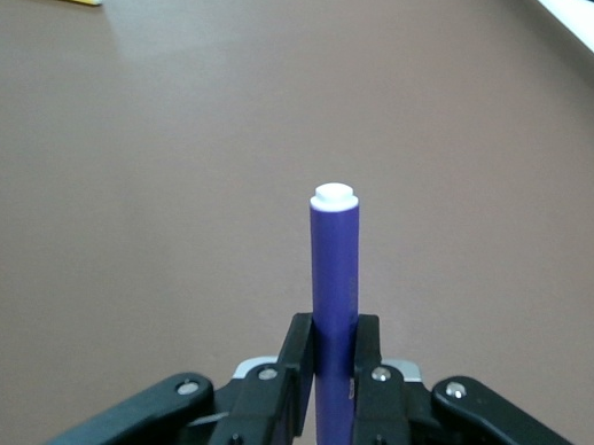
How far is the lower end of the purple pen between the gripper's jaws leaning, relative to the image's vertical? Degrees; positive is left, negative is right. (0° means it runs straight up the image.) 0
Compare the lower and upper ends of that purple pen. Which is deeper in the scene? Lower.
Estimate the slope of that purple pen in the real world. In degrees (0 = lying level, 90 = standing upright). 47°.
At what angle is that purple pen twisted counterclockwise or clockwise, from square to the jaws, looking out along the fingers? 2° clockwise.
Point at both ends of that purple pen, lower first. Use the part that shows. x=335, y=444 and x=334, y=184
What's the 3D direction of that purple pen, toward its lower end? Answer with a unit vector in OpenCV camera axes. (0.03, 0.94, 0.34)
